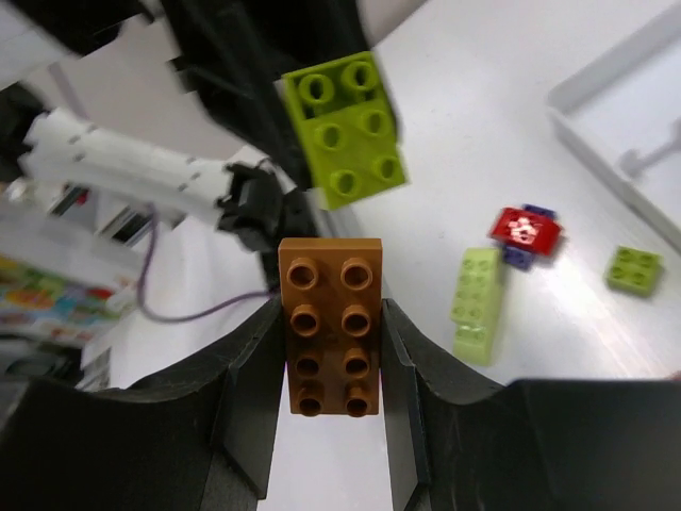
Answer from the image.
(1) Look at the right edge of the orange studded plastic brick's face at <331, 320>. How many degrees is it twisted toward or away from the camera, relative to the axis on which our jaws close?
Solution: 1° toward the camera.
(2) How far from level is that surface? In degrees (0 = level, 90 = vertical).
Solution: 55°.
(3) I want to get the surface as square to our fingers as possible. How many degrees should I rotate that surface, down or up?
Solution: Turn it 31° down.
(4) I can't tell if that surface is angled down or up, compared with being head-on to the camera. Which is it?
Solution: Down.
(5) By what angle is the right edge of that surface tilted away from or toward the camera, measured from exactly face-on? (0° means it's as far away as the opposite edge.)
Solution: 4° toward the camera.
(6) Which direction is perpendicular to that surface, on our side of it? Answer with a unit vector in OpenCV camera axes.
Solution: (-0.04, 0.33, -0.94)
